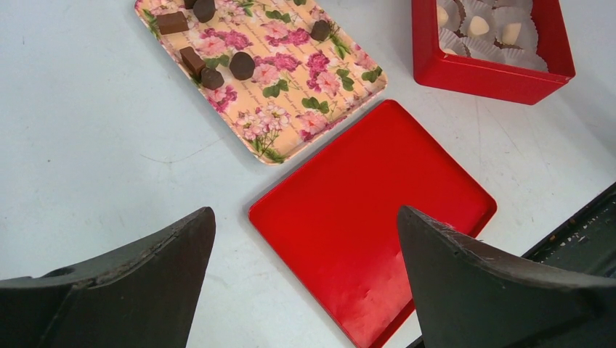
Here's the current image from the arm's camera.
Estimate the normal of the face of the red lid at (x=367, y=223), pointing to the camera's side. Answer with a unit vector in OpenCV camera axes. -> x=0.15, y=-0.32, z=-0.94
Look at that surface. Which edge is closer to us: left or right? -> left
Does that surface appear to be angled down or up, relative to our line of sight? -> up
